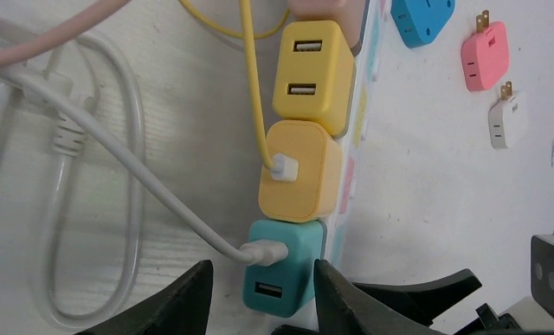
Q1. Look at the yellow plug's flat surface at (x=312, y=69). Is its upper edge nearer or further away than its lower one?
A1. further away

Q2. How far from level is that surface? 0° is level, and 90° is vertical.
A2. 57°

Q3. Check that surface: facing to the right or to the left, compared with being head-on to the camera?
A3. left

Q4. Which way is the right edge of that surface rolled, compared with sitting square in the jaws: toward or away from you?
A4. toward

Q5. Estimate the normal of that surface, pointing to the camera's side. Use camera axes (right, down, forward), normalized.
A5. x=-0.38, y=-0.14, z=-0.92

